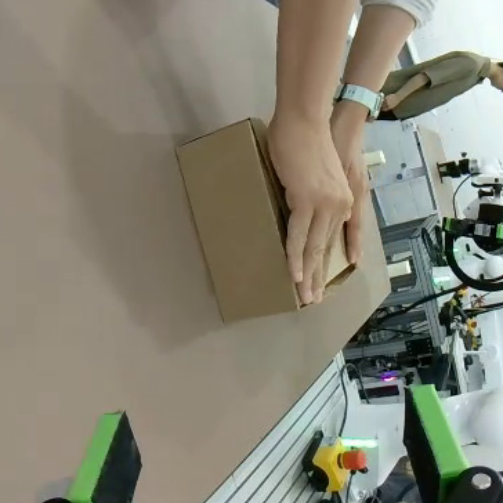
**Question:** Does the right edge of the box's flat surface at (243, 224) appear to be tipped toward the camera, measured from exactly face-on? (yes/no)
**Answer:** yes

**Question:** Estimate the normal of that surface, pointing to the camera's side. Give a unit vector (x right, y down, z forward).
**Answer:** (-0.44, 0.16, -0.88)

